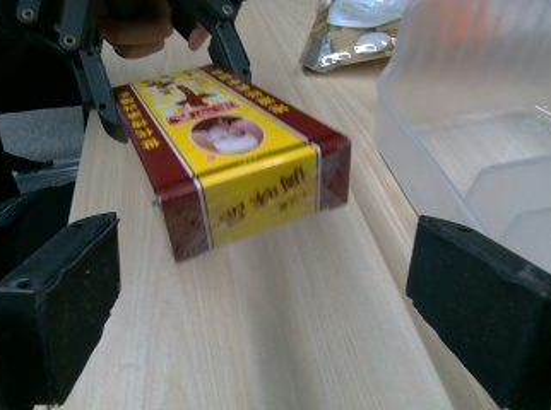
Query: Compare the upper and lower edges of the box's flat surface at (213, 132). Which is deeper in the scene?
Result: the upper edge
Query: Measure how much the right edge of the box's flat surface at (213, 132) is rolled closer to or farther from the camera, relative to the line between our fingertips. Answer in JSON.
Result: {"direction": "closer", "degrees": 6}
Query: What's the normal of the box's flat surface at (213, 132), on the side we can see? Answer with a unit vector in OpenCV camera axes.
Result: x=-0.03, y=-0.80, z=-0.60
